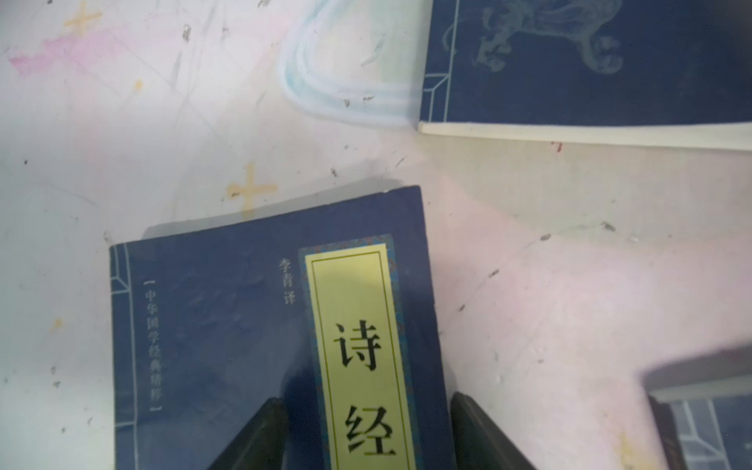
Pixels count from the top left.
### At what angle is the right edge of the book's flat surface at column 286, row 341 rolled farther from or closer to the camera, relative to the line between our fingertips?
9 degrees closer.

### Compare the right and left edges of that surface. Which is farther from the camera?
Left.

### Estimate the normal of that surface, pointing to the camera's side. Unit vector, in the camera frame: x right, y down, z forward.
[-0.12, -0.10, -0.99]

